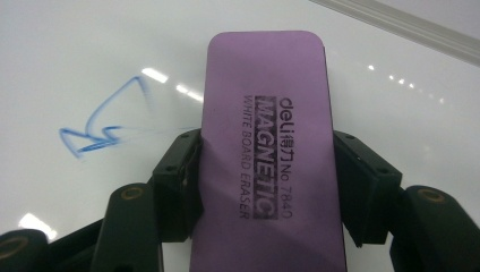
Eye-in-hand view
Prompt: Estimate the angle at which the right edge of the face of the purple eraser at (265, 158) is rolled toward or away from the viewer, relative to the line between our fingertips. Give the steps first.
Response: Normal (right, down, forward): (-0.08, -0.27, -0.96)
Line between the fingertips: (1.00, 0.01, 0.01)
Result: 5 degrees toward

